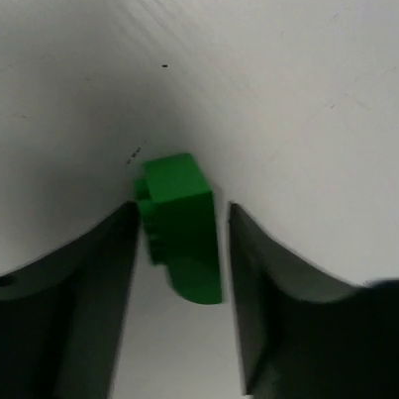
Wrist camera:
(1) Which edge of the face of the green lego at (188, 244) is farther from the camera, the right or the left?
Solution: right
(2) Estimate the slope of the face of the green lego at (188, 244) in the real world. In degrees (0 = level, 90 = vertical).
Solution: 3 degrees
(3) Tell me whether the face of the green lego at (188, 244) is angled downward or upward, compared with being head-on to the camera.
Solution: down
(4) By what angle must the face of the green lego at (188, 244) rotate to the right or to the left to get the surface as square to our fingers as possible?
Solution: turn it left by 16 degrees
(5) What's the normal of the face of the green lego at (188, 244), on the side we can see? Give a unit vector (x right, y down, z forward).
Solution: [0.25, 0.48, -0.84]
